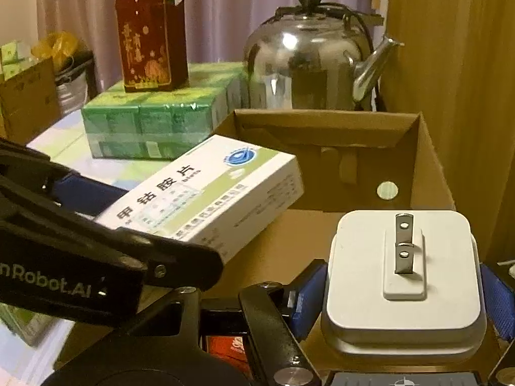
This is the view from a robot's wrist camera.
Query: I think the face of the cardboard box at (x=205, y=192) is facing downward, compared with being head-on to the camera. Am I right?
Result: no
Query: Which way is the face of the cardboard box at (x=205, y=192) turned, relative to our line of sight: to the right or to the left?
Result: left
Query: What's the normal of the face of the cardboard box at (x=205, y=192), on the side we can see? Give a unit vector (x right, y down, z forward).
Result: x=-0.25, y=-0.80, z=-0.55
